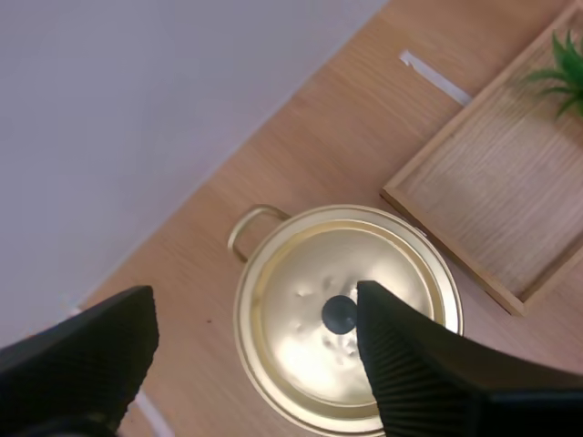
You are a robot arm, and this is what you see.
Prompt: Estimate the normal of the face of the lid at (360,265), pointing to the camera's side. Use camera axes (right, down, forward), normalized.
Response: [-0.21, -0.20, -0.96]

